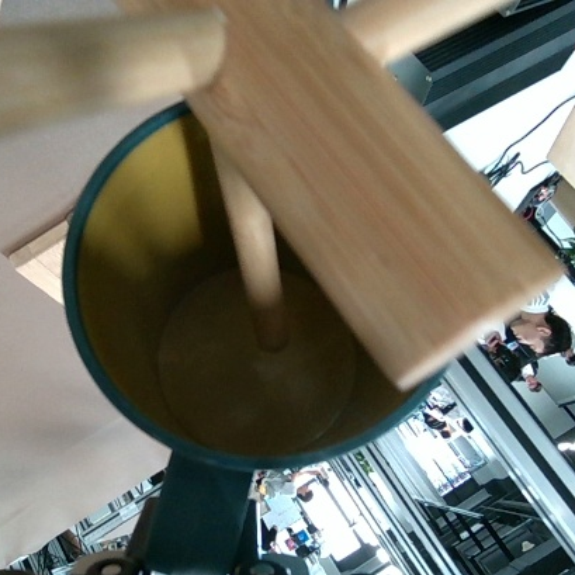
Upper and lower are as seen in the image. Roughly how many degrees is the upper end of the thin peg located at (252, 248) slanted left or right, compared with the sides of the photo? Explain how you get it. Ends: upper (225, 140); lower (278, 349)
Result: 14° left
